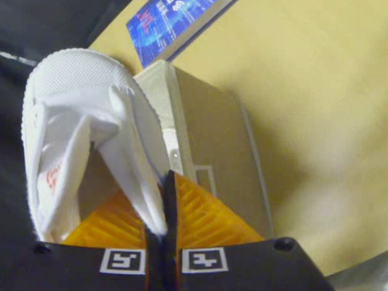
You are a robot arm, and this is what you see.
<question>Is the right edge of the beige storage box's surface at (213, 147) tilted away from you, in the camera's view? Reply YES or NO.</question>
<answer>YES</answer>
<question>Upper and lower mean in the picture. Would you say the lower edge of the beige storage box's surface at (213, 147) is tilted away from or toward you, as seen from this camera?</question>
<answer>Toward.</answer>
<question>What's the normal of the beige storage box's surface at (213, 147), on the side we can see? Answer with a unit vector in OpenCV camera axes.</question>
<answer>[0.82, -0.26, -0.50]</answer>
